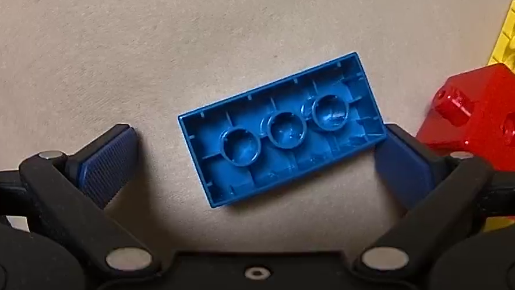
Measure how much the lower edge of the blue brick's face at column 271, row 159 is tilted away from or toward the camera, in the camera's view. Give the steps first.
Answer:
Normal (right, down, forward): [0.15, 0.05, -0.99]
Result: away by 4°
